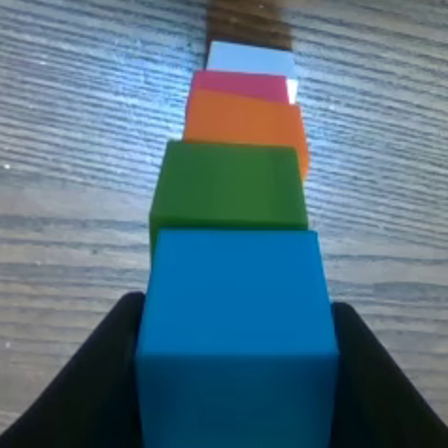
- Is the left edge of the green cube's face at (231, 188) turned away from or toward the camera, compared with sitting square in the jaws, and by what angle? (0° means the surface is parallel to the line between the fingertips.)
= 0 degrees
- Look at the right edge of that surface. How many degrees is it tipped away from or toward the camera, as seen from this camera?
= 2 degrees away from the camera
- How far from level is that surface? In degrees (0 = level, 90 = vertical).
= 83 degrees
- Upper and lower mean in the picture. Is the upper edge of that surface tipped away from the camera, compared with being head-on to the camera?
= yes
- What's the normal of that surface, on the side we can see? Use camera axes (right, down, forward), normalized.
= x=0.01, y=-0.76, z=-0.65
